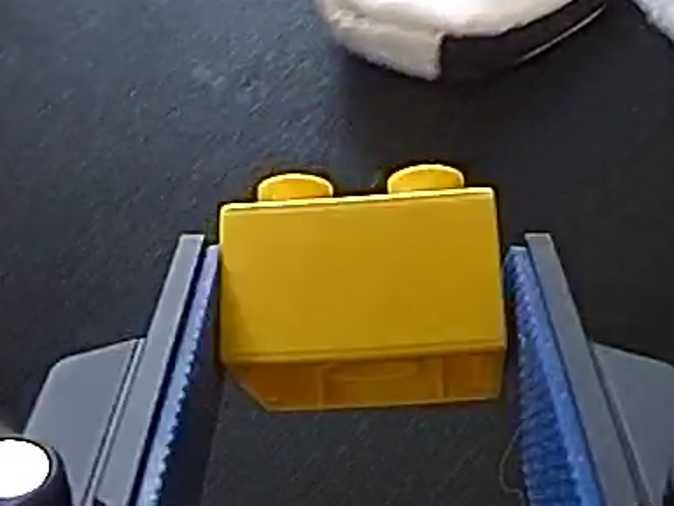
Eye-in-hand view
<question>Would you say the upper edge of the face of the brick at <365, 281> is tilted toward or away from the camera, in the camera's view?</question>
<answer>away from the camera</answer>
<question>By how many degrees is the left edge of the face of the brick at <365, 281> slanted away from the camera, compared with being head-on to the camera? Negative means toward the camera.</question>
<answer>6</answer>
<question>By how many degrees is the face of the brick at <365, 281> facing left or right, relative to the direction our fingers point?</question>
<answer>9° left</answer>
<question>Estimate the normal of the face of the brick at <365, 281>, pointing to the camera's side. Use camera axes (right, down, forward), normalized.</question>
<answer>[-0.13, -0.19, -0.97]</answer>
